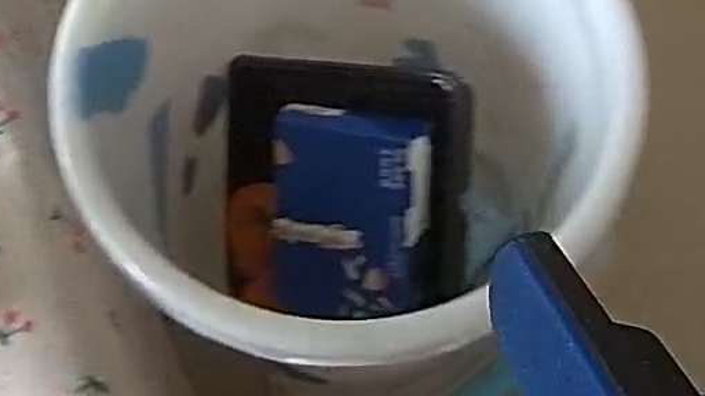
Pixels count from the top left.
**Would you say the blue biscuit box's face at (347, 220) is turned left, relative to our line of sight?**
Yes.

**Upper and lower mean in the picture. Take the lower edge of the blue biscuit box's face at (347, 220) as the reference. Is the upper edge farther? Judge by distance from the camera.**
No.

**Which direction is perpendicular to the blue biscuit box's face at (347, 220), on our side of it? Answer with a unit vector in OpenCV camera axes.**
[-0.38, 0.37, -0.85]

